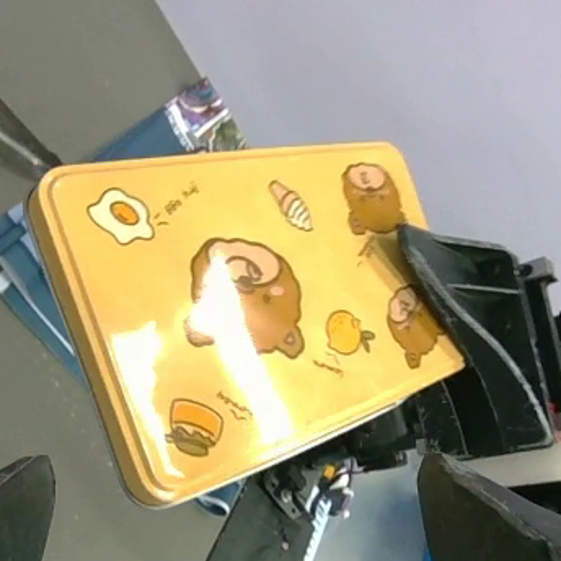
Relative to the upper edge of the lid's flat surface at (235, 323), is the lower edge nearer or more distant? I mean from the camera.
Nearer
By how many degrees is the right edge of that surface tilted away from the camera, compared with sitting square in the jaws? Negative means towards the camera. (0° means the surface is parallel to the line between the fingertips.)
34
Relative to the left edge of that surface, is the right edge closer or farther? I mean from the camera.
Farther
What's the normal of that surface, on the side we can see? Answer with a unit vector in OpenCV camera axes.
[0.60, -0.34, -0.72]
